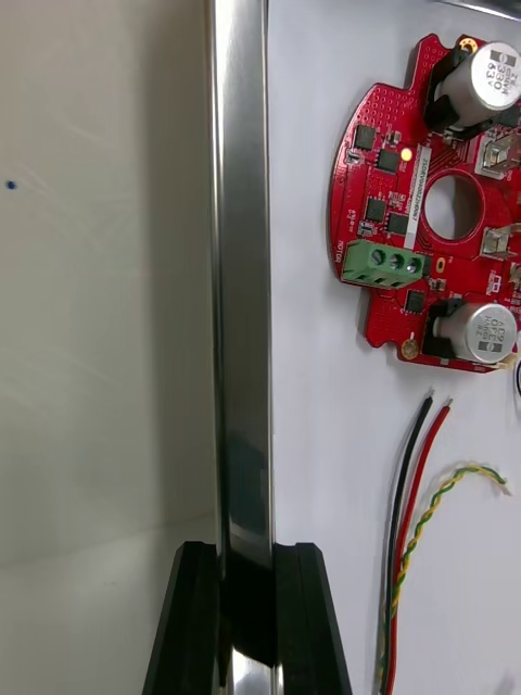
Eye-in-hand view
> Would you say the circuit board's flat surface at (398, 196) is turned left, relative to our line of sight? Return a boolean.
false
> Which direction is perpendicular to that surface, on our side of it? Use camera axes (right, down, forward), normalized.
(0.26, 0.10, -0.96)
